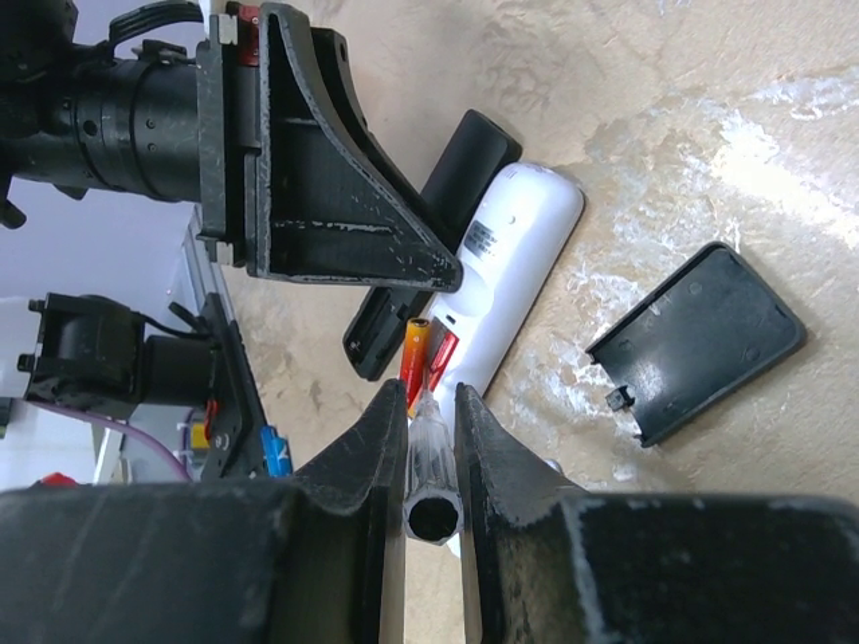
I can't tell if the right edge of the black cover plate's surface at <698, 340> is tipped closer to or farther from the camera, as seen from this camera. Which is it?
Closer
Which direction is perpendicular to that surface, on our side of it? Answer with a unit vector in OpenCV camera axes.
(-0.80, -0.13, -0.59)
